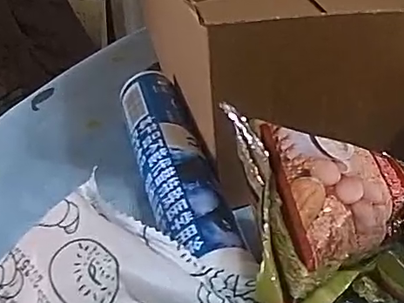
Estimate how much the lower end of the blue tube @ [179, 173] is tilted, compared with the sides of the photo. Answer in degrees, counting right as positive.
24
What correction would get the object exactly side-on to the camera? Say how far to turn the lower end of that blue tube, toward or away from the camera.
Turn it away from the camera by 53 degrees
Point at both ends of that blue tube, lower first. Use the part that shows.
[225, 272] and [137, 74]
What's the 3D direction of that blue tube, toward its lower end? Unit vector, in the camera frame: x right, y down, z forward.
[0.29, 0.55, -0.78]
